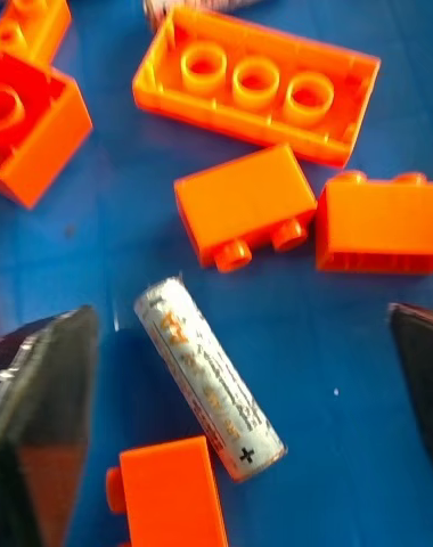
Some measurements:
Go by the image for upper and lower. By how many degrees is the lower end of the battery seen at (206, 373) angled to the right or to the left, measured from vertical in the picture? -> 30 degrees right
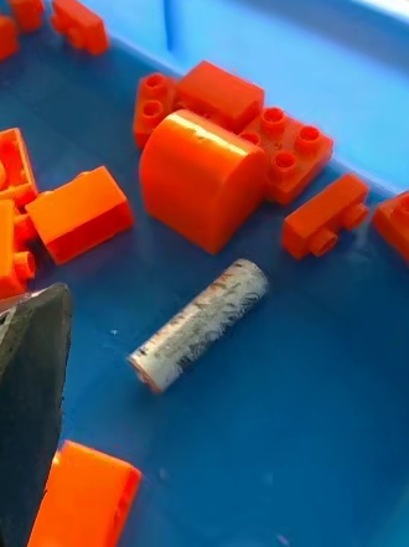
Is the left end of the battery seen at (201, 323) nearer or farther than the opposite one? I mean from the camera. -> nearer
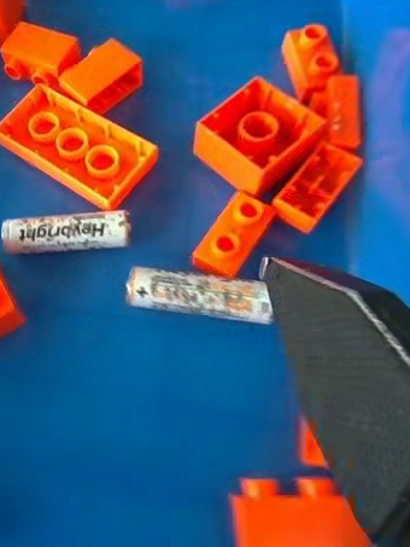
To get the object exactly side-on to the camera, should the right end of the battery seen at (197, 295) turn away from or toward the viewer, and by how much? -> 0 degrees
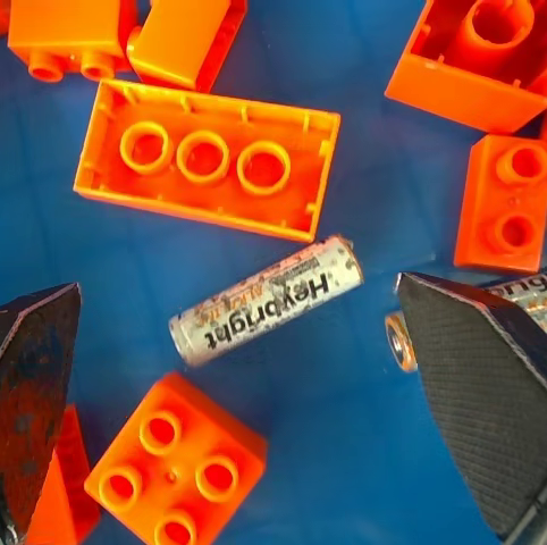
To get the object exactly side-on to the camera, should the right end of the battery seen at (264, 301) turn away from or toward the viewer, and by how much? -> 0 degrees
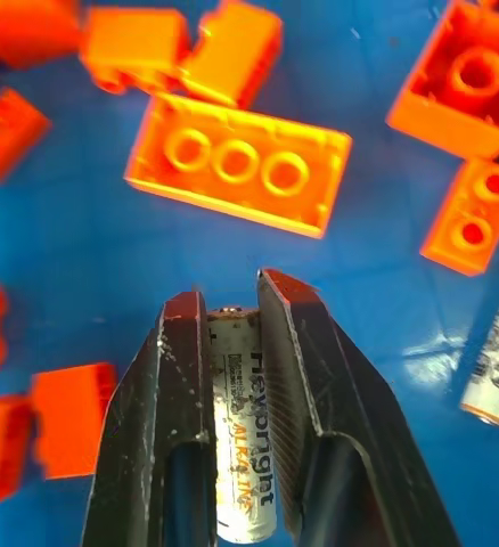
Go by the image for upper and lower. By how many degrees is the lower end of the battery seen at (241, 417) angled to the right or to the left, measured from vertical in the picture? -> 5 degrees right
